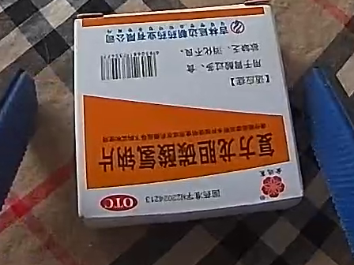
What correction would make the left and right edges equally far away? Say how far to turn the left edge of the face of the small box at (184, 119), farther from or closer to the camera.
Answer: Turn it 3° farther from the camera.
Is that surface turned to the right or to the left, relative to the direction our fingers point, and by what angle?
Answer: 1° right.
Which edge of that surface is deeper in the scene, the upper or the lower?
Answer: Upper.
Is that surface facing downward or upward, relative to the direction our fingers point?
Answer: Up.
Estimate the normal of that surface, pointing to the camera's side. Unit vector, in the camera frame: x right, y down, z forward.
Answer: x=0.04, y=-0.12, z=-0.99
